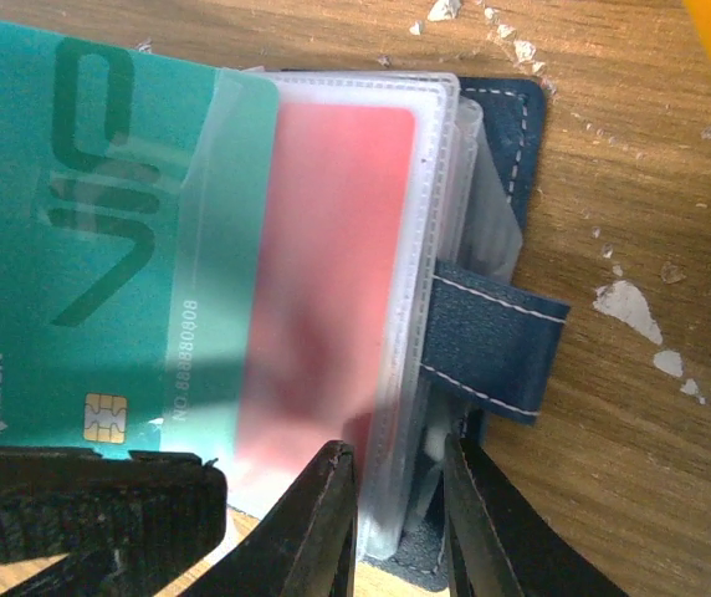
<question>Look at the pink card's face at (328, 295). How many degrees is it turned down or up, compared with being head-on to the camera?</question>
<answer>down by 5°</answer>
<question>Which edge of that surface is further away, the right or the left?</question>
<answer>left</answer>
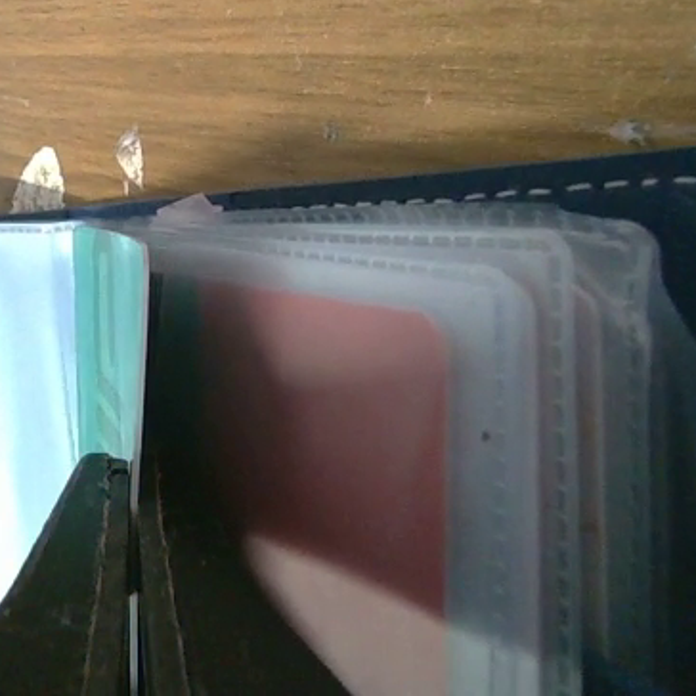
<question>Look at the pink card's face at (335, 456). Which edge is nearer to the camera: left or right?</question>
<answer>right</answer>
